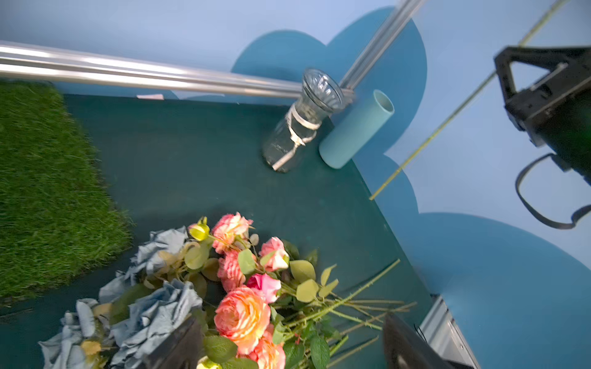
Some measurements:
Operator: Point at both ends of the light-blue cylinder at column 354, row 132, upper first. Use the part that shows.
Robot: column 388, row 97 and column 325, row 163
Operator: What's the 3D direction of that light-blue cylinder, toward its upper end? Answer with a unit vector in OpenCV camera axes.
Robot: [0.50, -0.52, -0.69]
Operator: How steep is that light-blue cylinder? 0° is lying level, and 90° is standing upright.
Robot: 86 degrees
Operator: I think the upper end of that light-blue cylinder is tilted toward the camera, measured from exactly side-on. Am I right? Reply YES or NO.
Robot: YES
